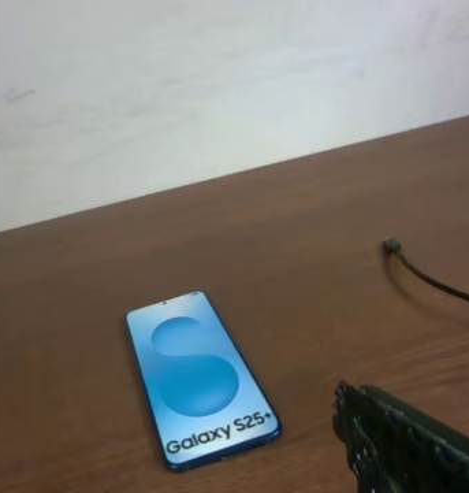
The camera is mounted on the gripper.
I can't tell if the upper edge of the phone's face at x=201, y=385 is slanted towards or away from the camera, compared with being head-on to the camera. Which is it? away from the camera
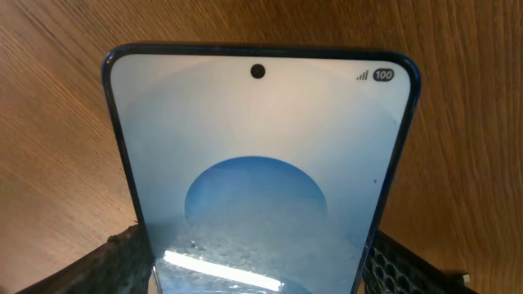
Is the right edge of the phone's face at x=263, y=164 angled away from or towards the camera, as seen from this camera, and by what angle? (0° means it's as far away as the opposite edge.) 2 degrees towards the camera
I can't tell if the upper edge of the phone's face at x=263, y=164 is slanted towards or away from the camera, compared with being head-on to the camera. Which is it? towards the camera
